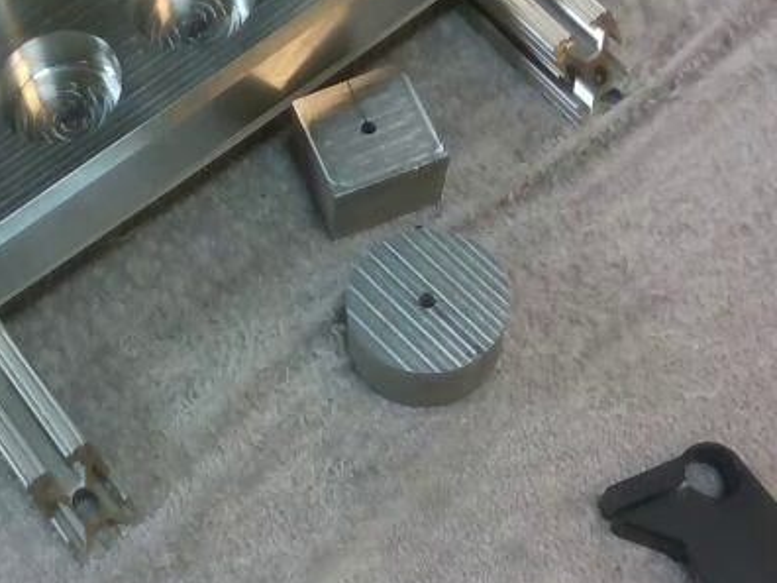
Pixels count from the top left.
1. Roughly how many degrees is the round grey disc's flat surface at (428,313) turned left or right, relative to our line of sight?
1 degree right
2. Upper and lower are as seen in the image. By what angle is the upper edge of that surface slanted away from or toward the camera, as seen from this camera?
23 degrees away
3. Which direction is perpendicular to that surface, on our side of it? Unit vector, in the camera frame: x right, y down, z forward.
[-0.01, -0.41, -0.91]
